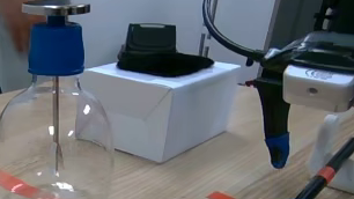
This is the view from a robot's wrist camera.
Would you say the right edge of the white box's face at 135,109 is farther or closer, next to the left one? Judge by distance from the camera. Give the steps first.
Normal (right, down, forward): [-0.49, 0.15, -0.86]
Result: closer
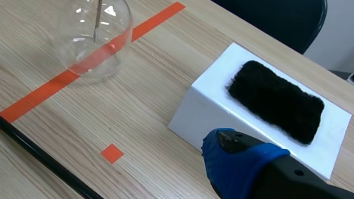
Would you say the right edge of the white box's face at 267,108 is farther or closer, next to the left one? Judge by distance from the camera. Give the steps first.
Normal (right, down, forward): [0.24, -0.60, -0.76]
Result: farther
